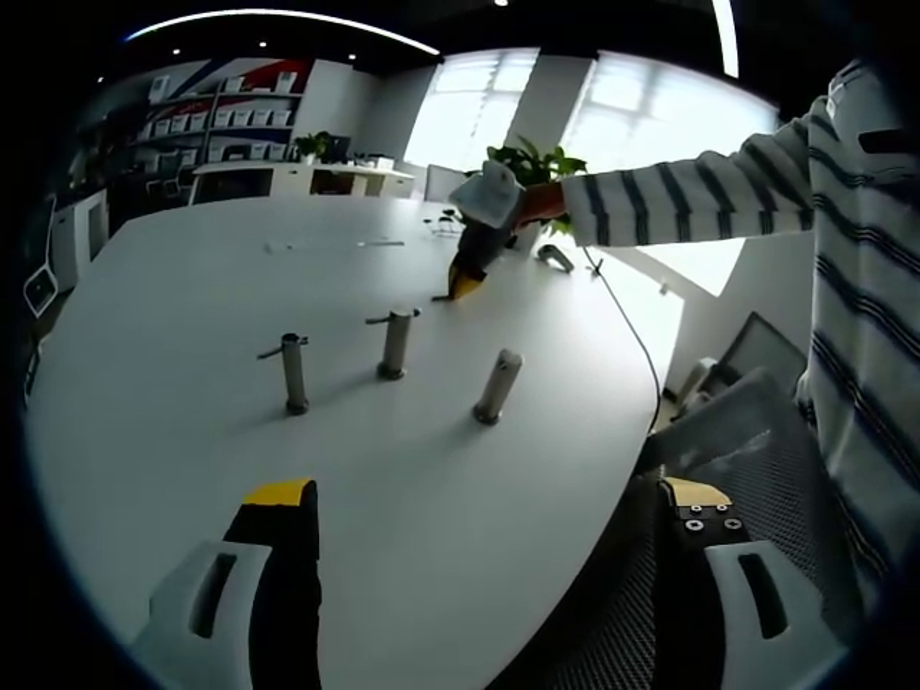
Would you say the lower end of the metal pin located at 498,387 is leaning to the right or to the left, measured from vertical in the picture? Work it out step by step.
Ends: lower 482,422; upper 514,352
Result: To the left
